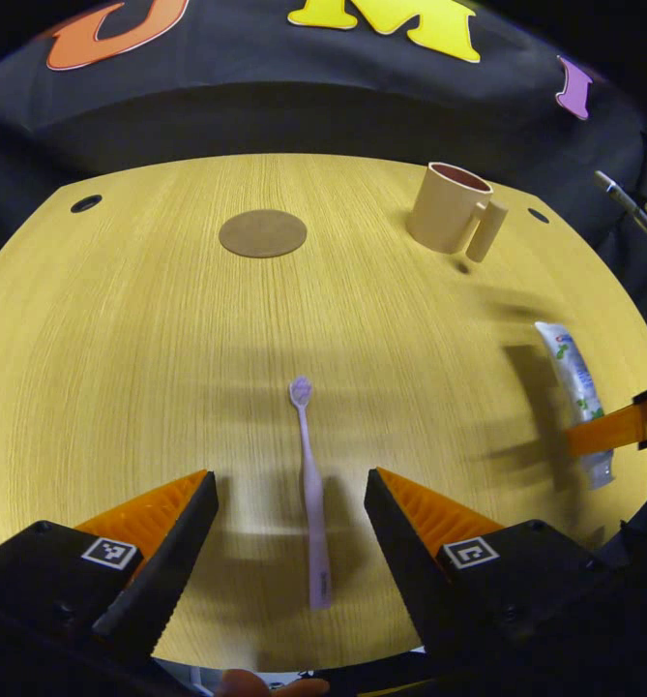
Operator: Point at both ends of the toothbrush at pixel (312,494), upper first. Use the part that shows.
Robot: (298,376) and (325,609)
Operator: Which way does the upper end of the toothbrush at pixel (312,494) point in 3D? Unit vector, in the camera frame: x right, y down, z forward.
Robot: x=-0.13, y=-0.86, z=0.50
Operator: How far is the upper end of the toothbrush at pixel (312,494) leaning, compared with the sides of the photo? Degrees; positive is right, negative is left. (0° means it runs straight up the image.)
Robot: -6
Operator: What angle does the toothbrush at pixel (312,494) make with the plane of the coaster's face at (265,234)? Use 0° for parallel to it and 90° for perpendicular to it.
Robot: 1 degree
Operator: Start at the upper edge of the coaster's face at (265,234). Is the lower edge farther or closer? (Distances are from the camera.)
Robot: Closer
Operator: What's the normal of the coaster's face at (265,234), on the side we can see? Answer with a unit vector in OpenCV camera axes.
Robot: x=0.14, y=-0.49, z=-0.86
